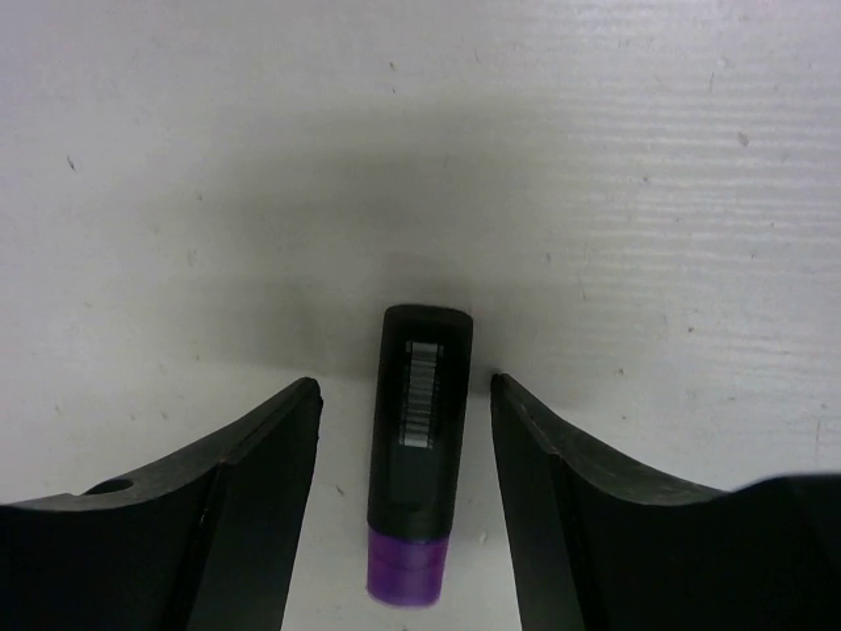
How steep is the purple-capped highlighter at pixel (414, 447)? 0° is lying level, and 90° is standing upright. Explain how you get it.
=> Ends: upper (426, 306); lower (401, 605)
Axis, lower to upper (right, down, forward): [0.08, -0.96, -0.27]
Up: [-0.18, 0.41, -0.90]
Result: 10 degrees.
